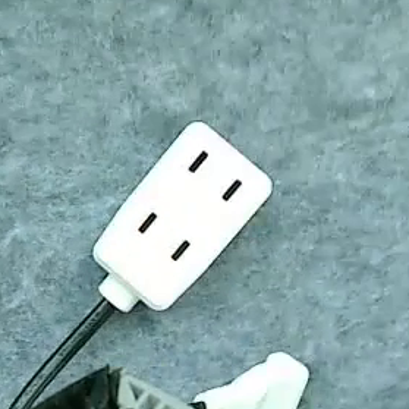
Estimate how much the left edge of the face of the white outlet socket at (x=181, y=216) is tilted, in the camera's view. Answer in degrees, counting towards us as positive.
2

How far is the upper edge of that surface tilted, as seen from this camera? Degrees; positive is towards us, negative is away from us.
3

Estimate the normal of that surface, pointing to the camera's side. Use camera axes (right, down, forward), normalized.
[0.07, 0.03, -1.00]

